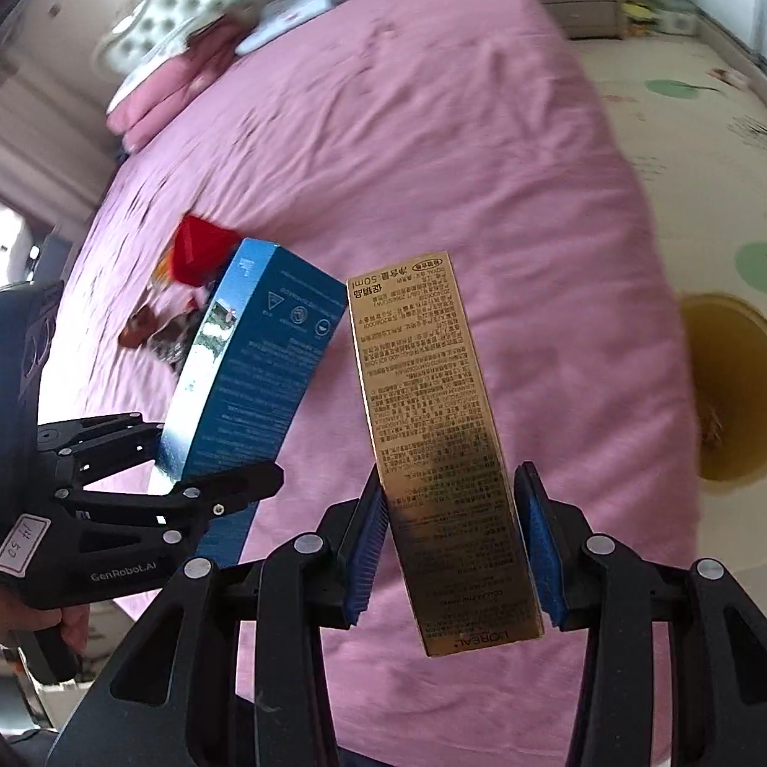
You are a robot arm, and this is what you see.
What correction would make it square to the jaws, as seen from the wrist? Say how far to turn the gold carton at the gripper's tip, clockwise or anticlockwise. turn it 15 degrees clockwise
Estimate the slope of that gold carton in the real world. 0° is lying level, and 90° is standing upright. 6 degrees
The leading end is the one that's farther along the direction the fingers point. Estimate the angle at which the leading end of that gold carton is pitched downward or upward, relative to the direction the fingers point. 62 degrees up
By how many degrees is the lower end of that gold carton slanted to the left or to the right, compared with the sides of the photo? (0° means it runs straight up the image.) 13 degrees right
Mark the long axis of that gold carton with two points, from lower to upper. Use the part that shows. (x=486, y=650) and (x=395, y=260)
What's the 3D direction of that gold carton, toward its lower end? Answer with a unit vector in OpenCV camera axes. [0.18, 0.95, -0.25]
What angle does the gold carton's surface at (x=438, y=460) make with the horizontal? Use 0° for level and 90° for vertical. 13 degrees
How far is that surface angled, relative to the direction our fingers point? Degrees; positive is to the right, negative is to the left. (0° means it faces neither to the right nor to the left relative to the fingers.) -7
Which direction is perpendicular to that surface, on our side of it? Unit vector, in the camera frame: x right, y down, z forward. [-0.28, -0.19, -0.94]
